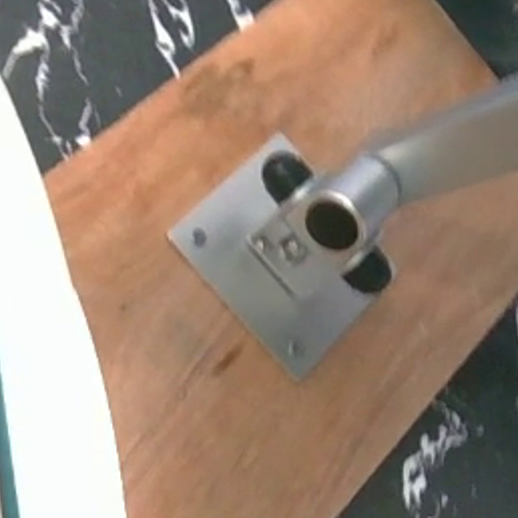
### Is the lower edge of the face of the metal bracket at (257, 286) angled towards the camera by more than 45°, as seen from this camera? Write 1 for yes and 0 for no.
0

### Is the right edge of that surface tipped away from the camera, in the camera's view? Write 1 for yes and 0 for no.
1

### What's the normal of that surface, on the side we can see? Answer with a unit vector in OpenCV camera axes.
[0.48, -0.37, -0.80]

